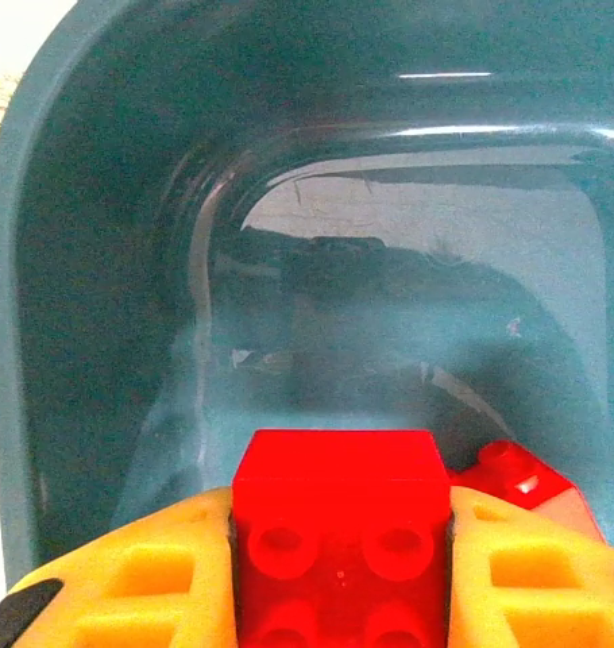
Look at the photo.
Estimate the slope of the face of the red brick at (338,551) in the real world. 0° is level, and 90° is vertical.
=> 2 degrees
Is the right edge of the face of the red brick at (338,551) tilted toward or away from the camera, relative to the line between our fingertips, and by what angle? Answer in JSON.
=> {"direction": "away", "degrees": 2}
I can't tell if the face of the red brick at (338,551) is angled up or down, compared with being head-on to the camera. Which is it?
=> down
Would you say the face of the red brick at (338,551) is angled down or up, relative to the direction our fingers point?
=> up
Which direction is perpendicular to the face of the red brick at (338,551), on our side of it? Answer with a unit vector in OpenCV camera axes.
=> (-0.02, 0.10, -0.99)
